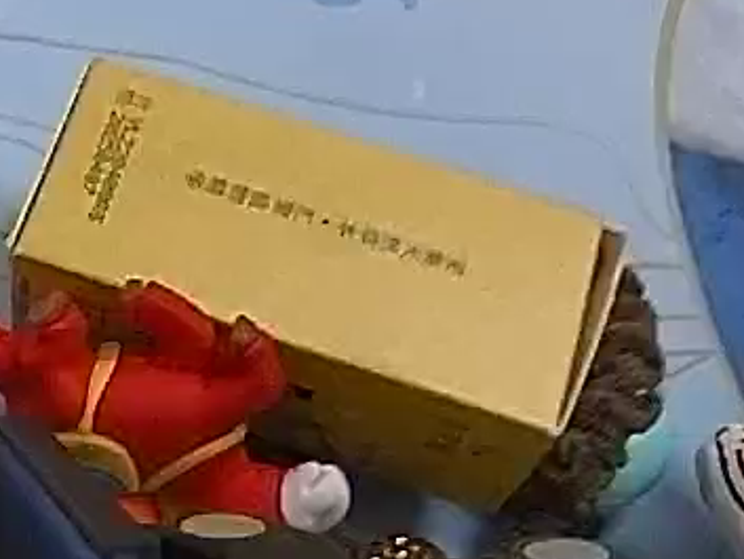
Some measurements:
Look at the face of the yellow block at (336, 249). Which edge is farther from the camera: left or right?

The right edge

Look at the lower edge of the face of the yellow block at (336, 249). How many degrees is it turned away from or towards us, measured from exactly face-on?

Towards us by 28 deg

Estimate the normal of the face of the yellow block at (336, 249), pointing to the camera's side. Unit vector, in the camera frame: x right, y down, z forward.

[0.22, -0.45, -0.87]

